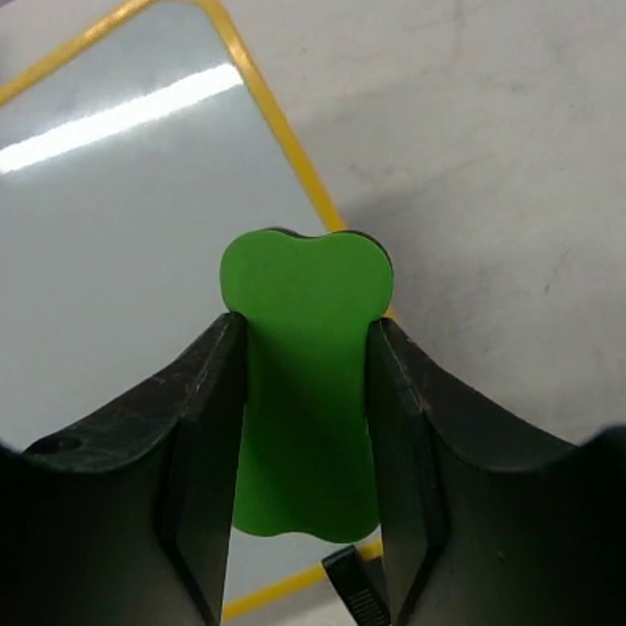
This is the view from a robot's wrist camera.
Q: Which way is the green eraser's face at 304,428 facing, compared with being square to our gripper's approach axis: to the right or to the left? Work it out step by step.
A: Normal (right, down, forward): (-0.11, 0.20, -0.97)
Fingers: (0.00, -0.83, 0.56)
Result: left
